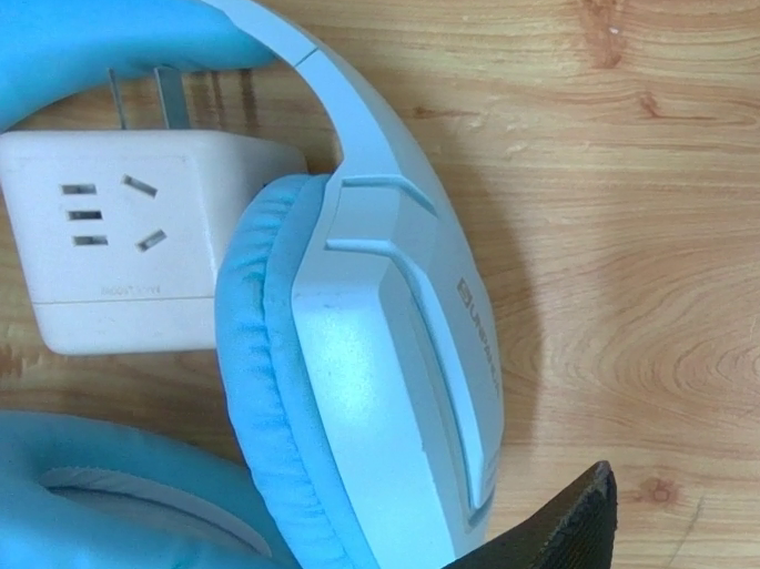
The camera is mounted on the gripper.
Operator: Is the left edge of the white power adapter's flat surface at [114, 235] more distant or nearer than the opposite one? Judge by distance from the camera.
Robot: more distant
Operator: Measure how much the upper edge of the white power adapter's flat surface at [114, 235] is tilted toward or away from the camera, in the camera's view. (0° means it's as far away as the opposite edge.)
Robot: 4 degrees toward
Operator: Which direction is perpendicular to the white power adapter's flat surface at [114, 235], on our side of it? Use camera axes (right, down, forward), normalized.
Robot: (-0.29, 0.09, -0.95)
